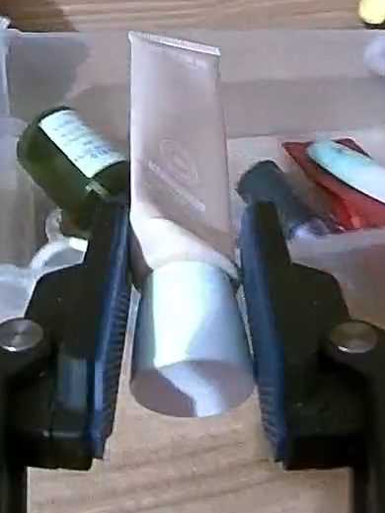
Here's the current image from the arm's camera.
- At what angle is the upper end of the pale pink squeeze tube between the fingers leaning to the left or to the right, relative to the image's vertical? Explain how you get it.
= Ends: upper 172,30; lower 191,417
Result: left by 3°
